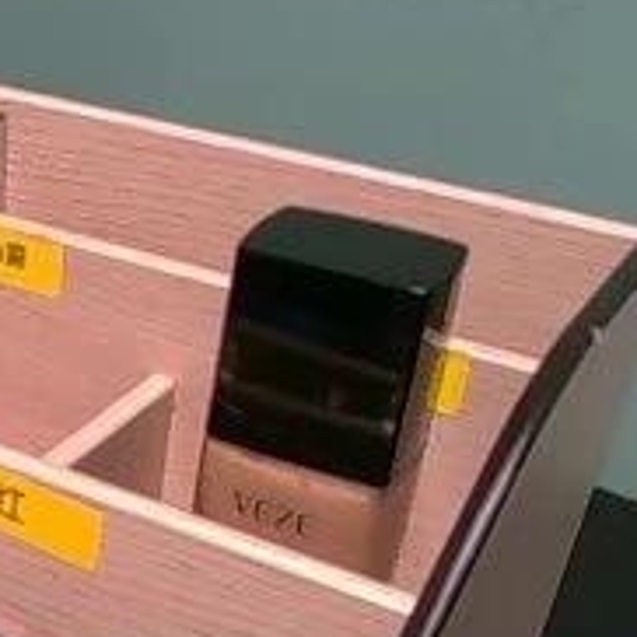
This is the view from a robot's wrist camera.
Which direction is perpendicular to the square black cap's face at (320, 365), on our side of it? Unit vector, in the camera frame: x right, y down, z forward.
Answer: x=-0.28, y=0.33, z=-0.90
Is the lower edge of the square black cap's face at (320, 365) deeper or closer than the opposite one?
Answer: Deeper.
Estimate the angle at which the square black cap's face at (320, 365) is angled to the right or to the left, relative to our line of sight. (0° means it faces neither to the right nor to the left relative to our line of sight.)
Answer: 18° to the left.
